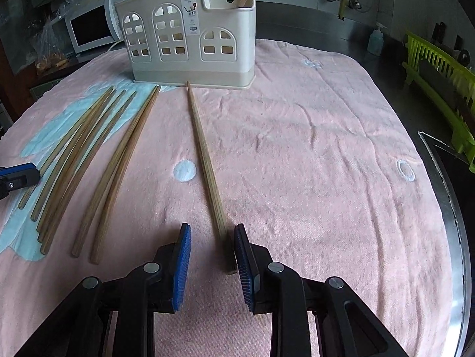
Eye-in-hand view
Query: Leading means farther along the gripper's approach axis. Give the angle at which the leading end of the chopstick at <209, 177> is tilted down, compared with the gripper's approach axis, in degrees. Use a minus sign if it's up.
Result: -37
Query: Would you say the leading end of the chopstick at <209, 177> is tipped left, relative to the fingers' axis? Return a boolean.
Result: true
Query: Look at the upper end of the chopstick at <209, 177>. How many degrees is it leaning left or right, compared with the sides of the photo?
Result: 13° left
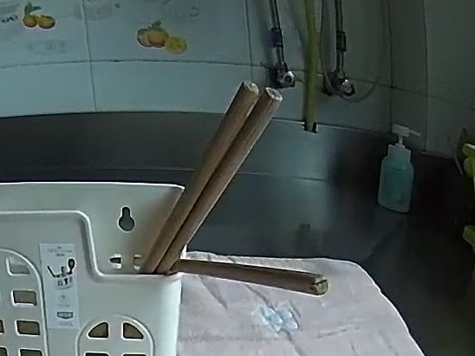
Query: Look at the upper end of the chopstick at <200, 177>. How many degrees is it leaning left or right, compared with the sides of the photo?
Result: 31° right
